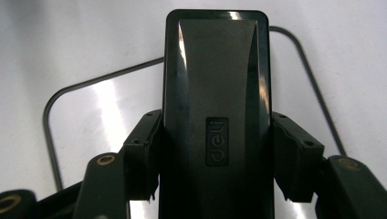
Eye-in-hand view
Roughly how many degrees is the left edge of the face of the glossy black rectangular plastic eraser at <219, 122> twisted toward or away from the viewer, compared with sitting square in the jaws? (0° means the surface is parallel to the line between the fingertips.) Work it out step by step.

Normal (right, down, forward): (-0.04, -0.11, -0.99)
Line between the fingertips: (1.00, 0.01, 0.01)
Result: 3 degrees away

